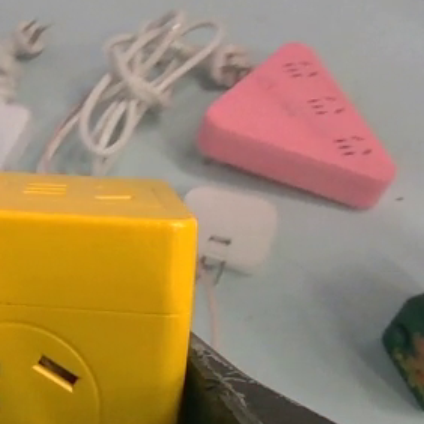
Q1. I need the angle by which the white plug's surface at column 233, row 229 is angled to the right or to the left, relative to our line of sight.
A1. 9° right.

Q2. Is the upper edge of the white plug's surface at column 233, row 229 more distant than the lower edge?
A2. Yes.

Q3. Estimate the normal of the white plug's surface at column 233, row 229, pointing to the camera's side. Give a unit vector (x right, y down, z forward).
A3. x=0.10, y=-0.55, z=-0.83

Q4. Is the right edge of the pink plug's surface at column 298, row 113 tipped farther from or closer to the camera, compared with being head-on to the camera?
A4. Farther.

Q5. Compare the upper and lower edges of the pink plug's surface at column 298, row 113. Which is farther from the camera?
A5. Upper.

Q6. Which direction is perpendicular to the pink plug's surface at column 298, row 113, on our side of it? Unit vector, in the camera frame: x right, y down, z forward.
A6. x=0.26, y=-0.63, z=-0.73

